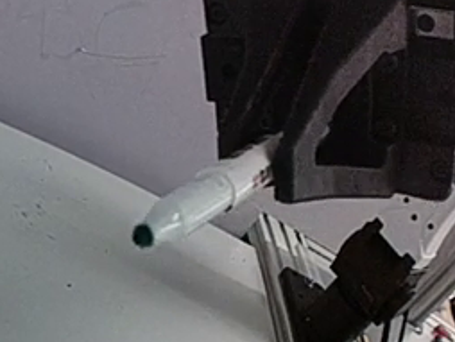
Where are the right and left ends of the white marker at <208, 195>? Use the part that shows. <283, 150> and <133, 240>
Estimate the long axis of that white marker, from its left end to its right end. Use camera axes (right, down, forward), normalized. (0.45, -0.25, 0.85)
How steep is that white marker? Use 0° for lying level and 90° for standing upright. 9°.
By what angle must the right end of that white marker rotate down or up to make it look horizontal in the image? Turn it 31° down.
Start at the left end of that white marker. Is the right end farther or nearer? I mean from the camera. Farther.
